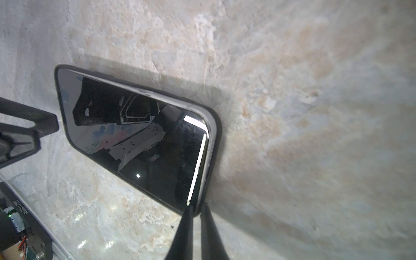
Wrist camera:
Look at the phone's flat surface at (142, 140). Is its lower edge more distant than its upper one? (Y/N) Y
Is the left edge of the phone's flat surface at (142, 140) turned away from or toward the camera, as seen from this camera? away
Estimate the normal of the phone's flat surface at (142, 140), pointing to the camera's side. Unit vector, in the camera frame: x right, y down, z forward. x=-0.33, y=0.24, z=-0.92
